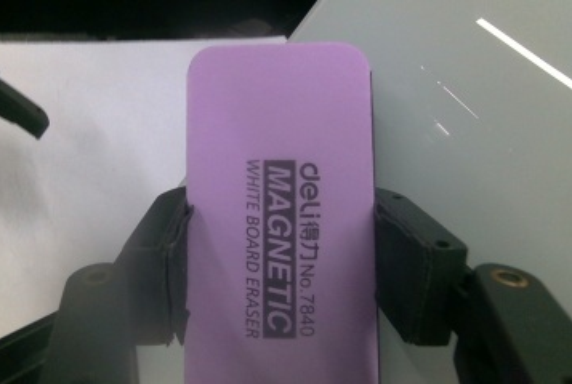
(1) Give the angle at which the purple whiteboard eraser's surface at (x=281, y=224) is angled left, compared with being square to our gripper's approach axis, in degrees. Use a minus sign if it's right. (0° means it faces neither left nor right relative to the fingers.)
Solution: 6
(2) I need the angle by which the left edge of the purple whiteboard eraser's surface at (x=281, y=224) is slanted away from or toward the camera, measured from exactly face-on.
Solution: 1° toward the camera.
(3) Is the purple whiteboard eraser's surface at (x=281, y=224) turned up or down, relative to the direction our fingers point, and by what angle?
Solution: 22° up.
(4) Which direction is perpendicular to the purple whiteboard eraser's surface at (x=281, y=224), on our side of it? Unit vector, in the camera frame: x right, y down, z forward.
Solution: (0.03, -0.07, -1.00)
